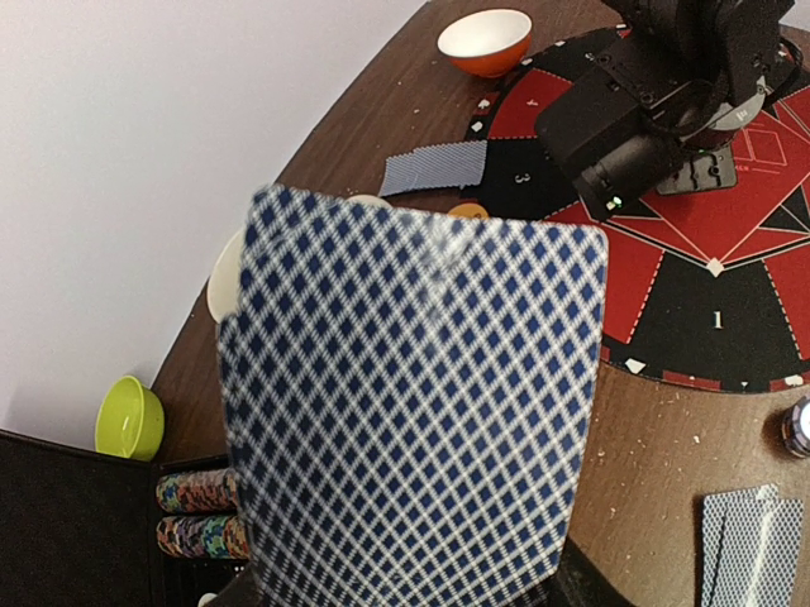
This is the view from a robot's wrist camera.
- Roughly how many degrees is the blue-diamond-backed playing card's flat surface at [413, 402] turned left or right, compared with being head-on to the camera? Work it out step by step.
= Normal (right, down, forward): (0.08, 0.03, -1.00)
Result: 6° right.
